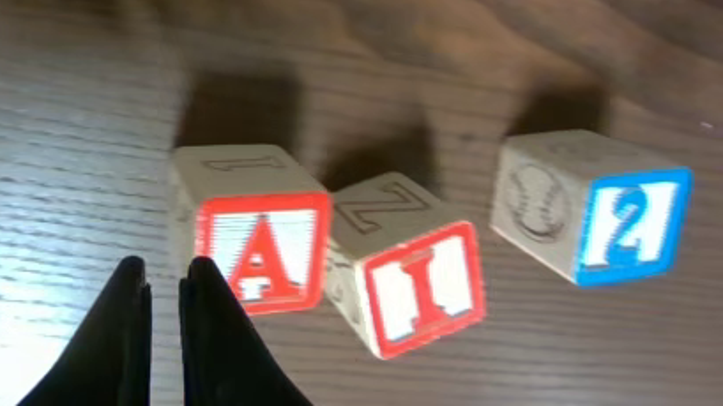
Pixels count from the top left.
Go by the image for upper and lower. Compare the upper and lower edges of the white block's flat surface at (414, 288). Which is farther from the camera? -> lower
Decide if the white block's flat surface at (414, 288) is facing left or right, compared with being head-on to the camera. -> right
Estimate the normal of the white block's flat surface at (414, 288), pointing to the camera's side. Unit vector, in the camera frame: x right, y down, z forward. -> x=0.47, y=0.42, z=-0.78
